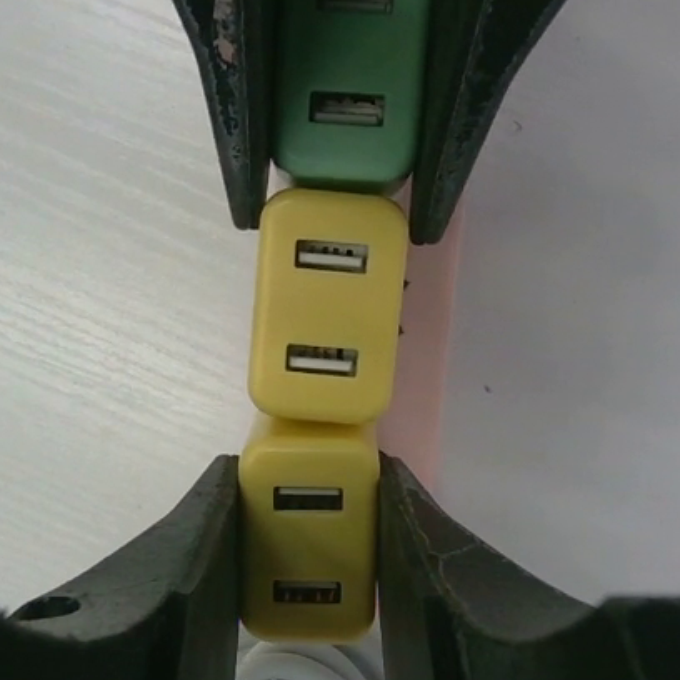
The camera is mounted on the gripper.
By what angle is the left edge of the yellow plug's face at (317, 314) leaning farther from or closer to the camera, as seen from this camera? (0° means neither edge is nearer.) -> 0°
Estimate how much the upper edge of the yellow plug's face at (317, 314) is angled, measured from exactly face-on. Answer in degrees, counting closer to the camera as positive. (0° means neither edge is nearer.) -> 4
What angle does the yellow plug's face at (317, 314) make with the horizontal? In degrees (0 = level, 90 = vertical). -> 1°
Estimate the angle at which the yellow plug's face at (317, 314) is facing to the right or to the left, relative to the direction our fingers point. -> 0°
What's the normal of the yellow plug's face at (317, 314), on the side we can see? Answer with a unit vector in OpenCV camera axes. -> [0.03, 0.11, -0.99]
